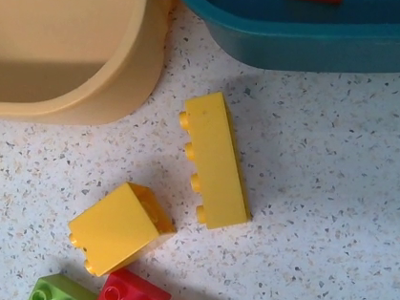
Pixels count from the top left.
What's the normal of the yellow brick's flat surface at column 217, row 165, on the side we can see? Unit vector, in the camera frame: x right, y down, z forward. x=-0.19, y=-0.18, z=-0.96
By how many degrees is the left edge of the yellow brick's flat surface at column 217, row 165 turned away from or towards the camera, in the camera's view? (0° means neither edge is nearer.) Away by 9°.
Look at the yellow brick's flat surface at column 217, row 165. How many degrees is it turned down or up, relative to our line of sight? Up by 8°.
